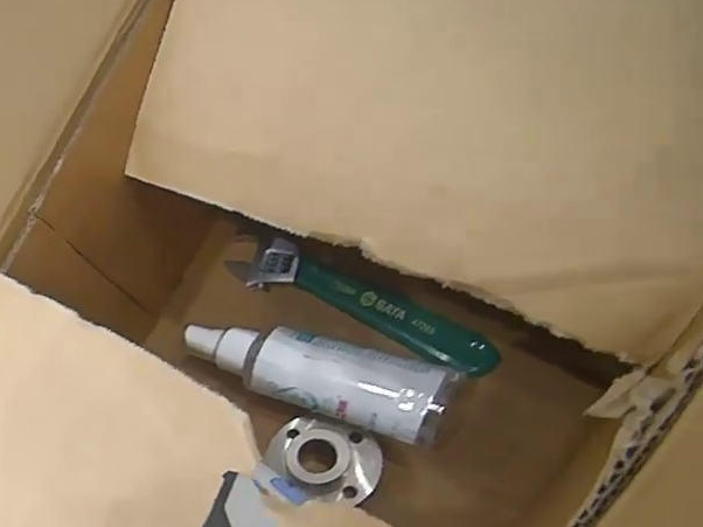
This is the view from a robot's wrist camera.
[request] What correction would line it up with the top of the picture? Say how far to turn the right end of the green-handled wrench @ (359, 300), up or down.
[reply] Turn it 25 deg up
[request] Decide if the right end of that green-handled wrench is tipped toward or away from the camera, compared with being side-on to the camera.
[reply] Toward
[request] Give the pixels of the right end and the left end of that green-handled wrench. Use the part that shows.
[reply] (495, 367) and (237, 245)
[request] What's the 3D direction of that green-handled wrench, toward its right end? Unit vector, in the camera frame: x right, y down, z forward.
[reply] x=0.82, y=0.43, z=-0.38
